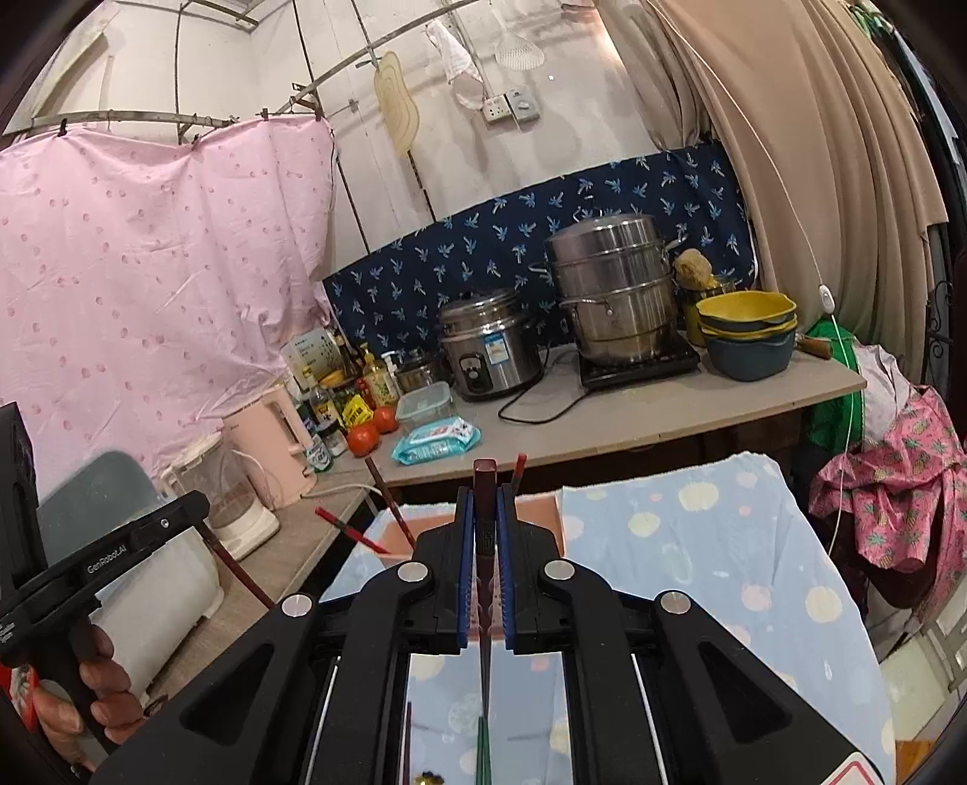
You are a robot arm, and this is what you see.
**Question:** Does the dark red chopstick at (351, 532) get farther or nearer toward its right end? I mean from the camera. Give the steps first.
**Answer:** Ends: right (387, 555); left (316, 508)
Axis, left to right (right, down, forward): (0.62, 0.65, 0.43)
Result: farther

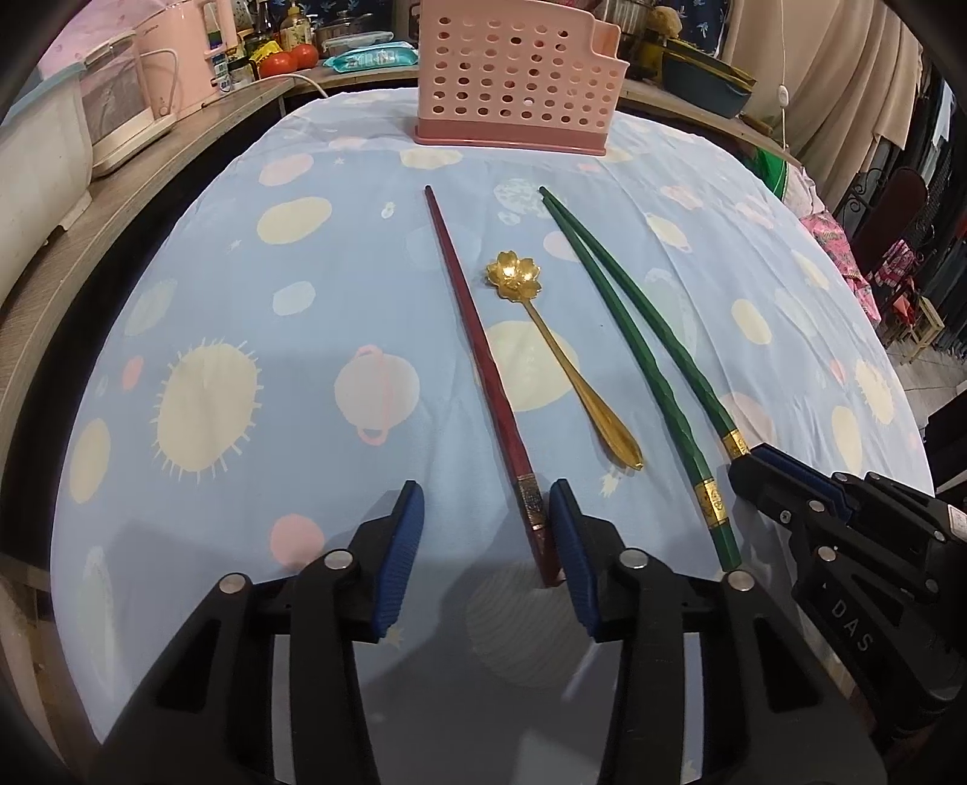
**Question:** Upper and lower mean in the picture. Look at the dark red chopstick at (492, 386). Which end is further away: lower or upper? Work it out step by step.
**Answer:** Ends: upper (426, 186); lower (555, 586)
Axis, lower to upper (right, down, forward): (-0.26, -0.85, 0.47)
Result: upper

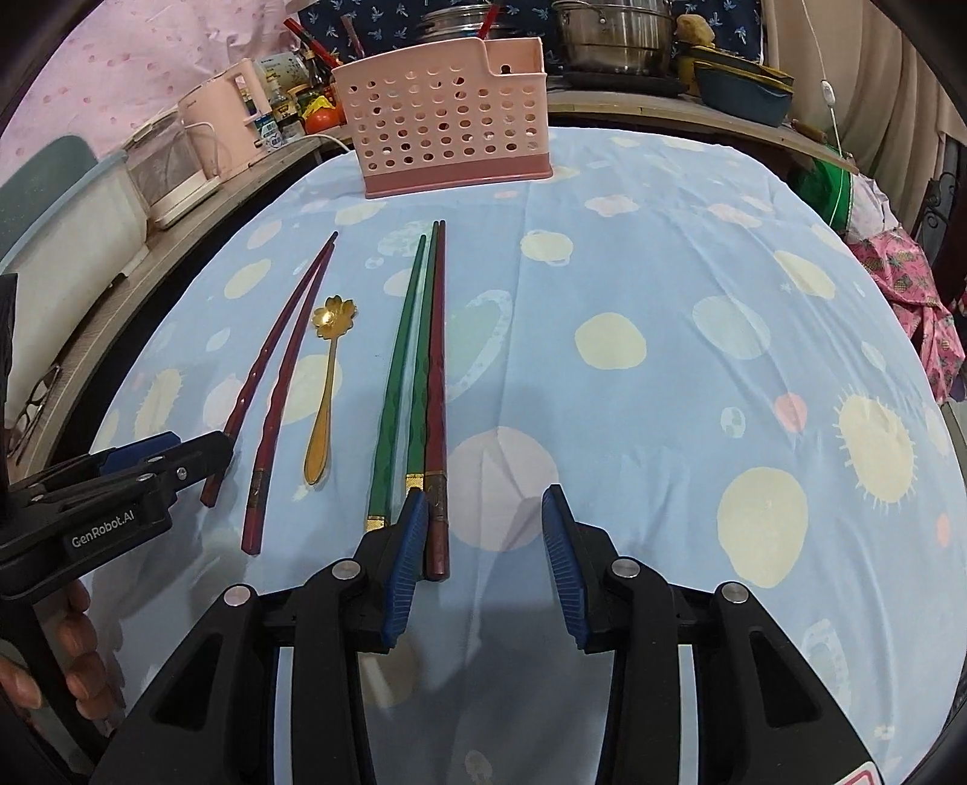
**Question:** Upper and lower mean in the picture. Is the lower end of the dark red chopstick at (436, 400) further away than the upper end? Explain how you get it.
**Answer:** Ends: lower (438, 580); upper (441, 220)
Axis, upper to lower (right, down, forward): (0.07, 0.79, -0.61)
Result: no

